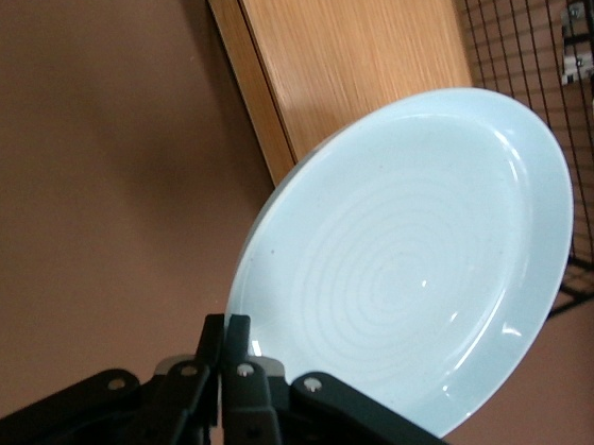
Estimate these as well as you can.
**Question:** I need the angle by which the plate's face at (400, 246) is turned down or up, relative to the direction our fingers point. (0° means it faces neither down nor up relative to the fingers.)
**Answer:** 16° down

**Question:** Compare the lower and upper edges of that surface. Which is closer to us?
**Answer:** the upper edge

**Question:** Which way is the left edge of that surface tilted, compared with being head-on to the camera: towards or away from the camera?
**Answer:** towards the camera

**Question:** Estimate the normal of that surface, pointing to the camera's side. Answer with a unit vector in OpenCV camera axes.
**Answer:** [0.38, 0.43, -0.82]

